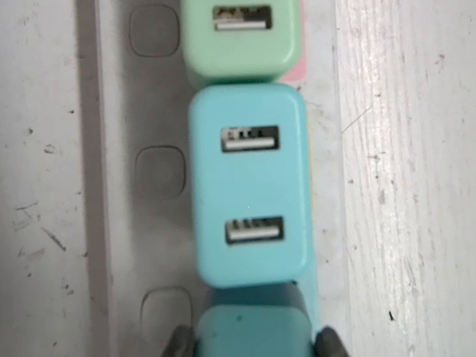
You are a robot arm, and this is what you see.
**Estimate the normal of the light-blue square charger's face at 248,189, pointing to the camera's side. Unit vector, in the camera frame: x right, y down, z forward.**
[0.07, 0.11, -0.99]

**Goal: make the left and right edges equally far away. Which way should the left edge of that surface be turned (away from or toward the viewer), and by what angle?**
turn it 6° away from the viewer

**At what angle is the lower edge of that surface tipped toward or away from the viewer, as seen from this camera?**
8° away

